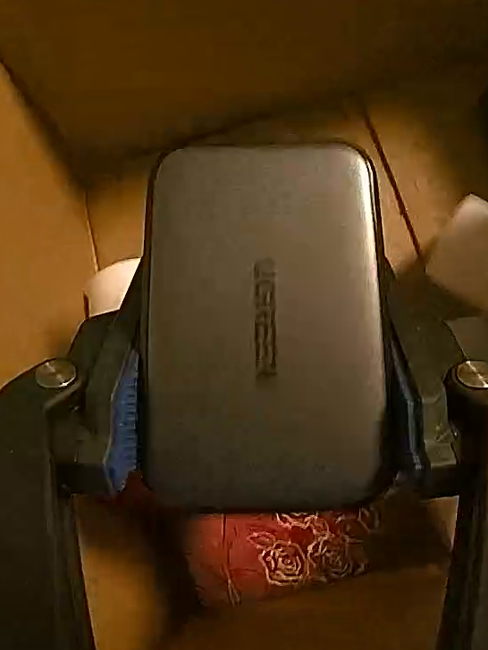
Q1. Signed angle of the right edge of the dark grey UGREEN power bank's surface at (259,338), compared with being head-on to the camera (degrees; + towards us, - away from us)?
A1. 3

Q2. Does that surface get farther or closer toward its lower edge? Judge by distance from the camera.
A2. closer

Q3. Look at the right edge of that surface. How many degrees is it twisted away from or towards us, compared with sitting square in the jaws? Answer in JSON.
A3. {"direction": "towards", "degrees": 3}

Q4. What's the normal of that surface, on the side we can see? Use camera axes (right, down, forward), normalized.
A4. x=-0.07, y=-0.18, z=-0.98

